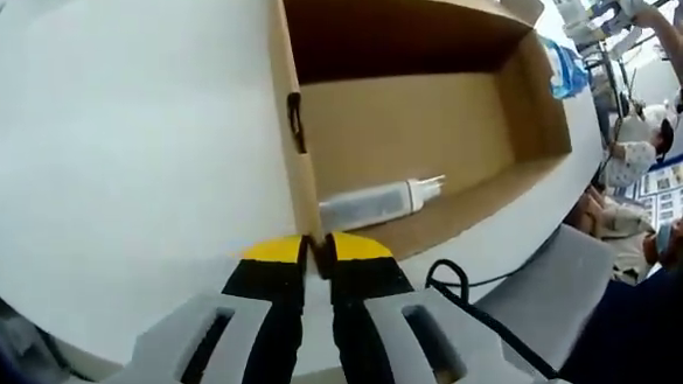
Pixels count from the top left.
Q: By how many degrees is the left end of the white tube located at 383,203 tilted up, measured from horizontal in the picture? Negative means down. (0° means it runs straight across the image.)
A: -16
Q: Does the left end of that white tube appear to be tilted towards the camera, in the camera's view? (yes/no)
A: yes
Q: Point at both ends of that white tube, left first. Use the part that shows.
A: 321,219 and 445,183
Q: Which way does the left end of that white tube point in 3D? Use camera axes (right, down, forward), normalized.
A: (-0.93, 0.19, -0.32)
